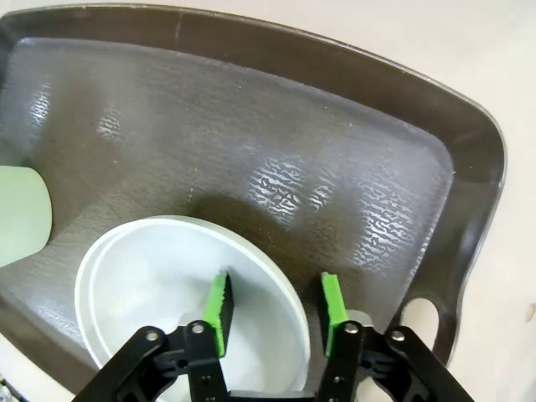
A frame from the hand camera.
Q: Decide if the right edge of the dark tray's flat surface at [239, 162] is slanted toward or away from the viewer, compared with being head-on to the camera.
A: toward the viewer
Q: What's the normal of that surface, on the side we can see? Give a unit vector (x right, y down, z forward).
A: [-0.14, 0.13, -0.98]
